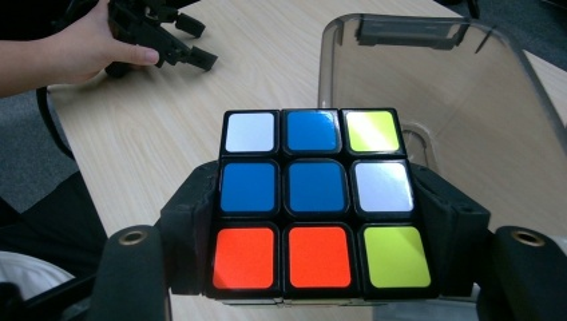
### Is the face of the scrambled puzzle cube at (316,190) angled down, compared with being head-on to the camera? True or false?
false

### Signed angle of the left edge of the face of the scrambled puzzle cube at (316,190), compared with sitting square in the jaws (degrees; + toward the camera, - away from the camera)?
-2

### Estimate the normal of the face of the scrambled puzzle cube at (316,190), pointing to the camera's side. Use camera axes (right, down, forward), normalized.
[-0.02, -0.52, -0.85]

